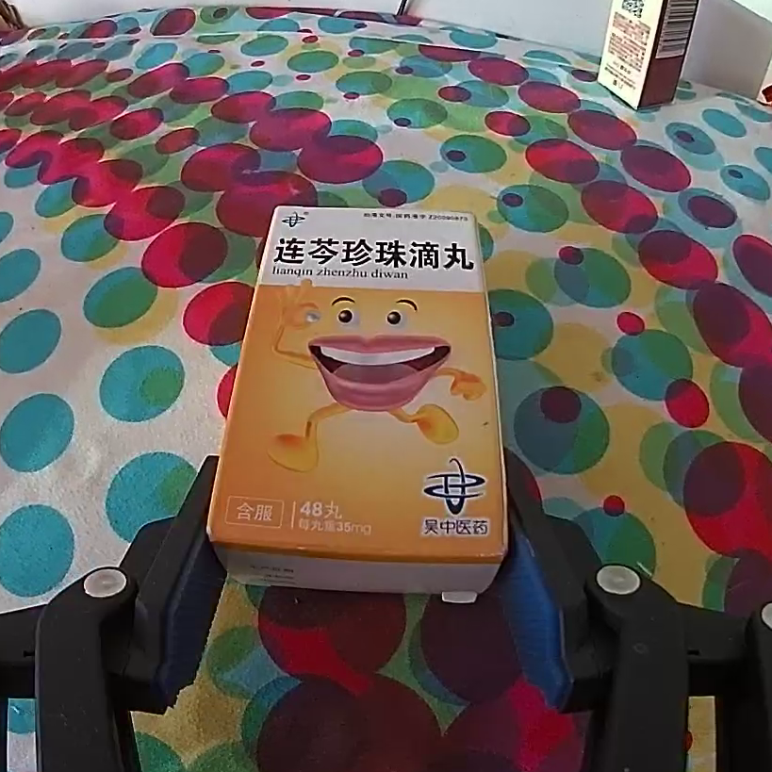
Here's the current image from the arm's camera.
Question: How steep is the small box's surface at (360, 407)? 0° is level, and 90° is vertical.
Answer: 2 degrees

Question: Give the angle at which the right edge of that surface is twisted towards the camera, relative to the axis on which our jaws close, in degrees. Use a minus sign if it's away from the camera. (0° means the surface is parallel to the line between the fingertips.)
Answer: 1

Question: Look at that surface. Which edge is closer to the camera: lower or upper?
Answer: The lower edge

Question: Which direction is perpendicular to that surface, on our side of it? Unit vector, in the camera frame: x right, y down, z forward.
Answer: x=0.03, y=-0.51, z=-0.86

